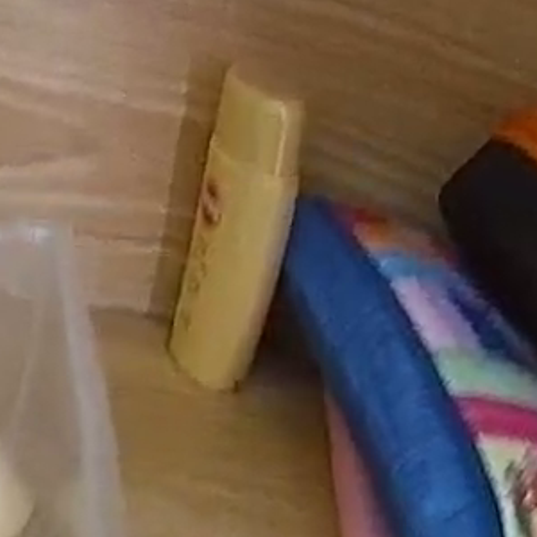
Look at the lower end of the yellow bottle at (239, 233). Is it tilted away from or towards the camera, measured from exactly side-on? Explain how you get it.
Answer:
Ends: lower (204, 385); upper (264, 80)
Axis, upper to lower (right, down, forward): x=-0.26, y=0.90, z=0.35
Result: away
